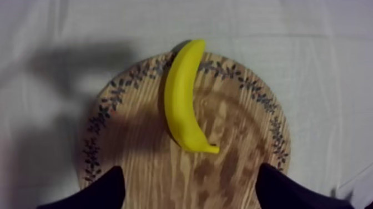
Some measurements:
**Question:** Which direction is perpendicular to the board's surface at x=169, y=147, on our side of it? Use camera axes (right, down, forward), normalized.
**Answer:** [0.18, 0.04, -0.98]

